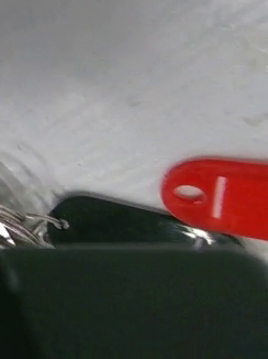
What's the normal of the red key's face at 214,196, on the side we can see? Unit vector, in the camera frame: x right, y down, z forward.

x=-0.12, y=0.58, z=-0.81

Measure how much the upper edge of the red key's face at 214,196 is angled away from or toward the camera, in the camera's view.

37 deg toward the camera

